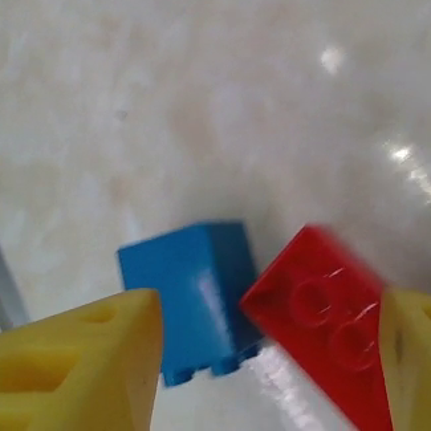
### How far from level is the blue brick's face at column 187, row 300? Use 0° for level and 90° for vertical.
1 degree

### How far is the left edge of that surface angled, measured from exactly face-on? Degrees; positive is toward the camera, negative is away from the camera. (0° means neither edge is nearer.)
-28

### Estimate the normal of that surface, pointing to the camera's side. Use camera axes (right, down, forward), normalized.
x=-0.43, y=0.00, z=-0.91

